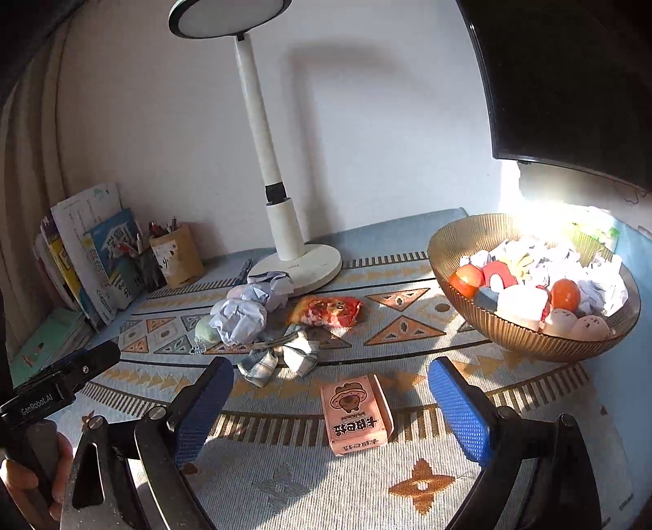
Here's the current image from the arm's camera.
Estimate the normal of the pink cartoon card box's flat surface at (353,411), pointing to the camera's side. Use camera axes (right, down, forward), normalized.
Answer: x=-0.19, y=-0.88, z=-0.43
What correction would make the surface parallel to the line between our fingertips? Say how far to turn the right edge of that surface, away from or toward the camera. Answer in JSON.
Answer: {"turn": "away", "degrees": 11}
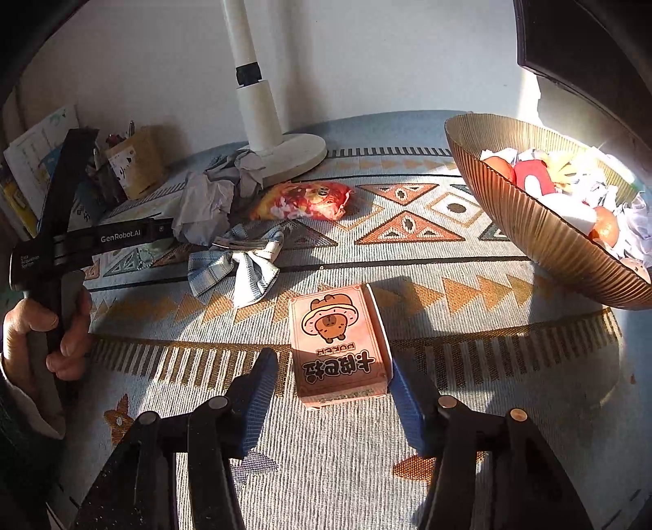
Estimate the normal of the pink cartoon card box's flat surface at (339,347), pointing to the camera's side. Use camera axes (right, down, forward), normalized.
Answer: x=-0.15, y=-0.67, z=-0.73
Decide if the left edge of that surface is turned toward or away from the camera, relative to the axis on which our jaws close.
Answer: away
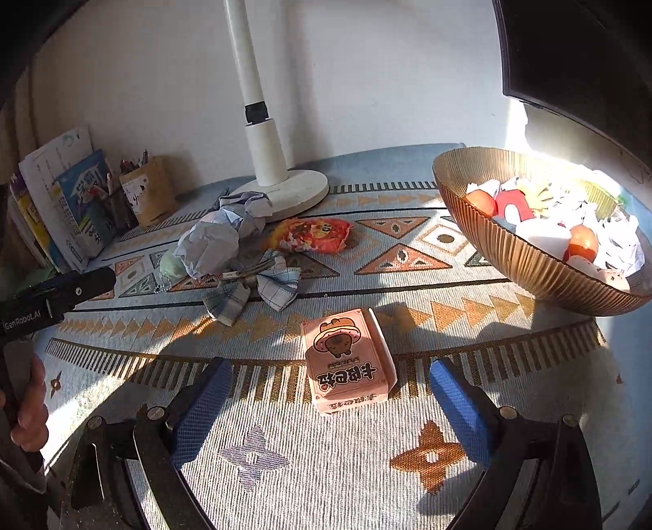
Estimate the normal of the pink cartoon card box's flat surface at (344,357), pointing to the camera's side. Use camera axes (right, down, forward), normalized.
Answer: x=-0.14, y=-0.76, z=-0.63
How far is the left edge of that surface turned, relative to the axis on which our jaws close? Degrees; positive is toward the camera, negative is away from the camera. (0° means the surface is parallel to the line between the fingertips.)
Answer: -8
